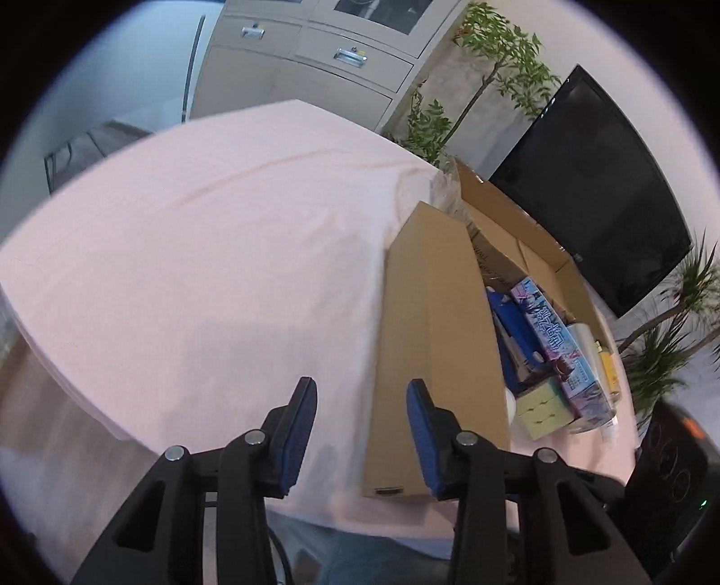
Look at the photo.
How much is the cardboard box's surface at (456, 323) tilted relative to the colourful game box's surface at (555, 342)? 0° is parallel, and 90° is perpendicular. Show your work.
Normal (right, down, forward): [0.32, -0.62, -0.71]
Other normal: [-0.79, -0.52, -0.32]
Result: 73°

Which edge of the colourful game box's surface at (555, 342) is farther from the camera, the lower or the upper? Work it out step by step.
Normal (right, down, forward): [-0.79, -0.52, -0.32]
Result: upper

